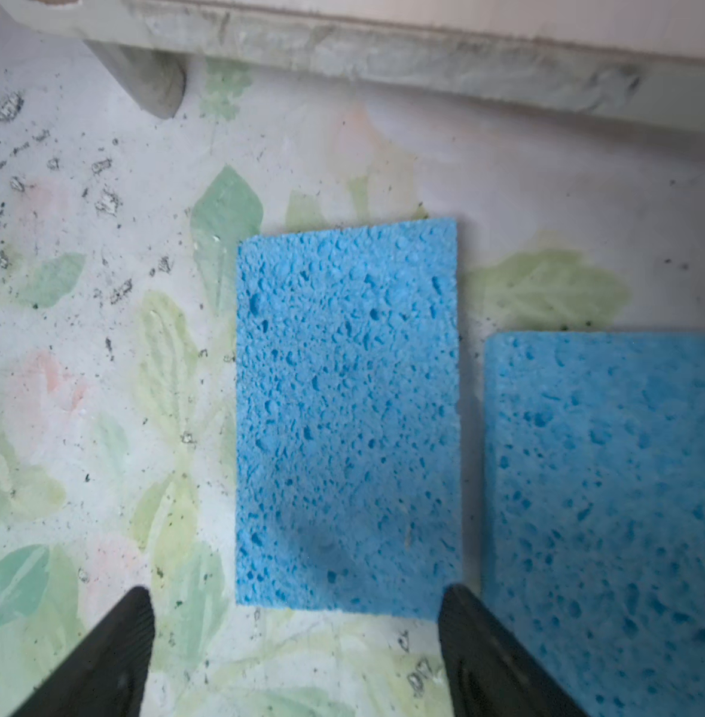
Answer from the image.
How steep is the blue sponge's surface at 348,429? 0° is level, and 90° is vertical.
0°.
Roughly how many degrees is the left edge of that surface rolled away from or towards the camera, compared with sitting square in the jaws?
Away by 12°.
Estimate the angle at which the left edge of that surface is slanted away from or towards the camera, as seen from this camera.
Away by 5°.
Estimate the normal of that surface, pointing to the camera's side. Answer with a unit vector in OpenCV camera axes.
(-0.07, -0.09, -0.99)
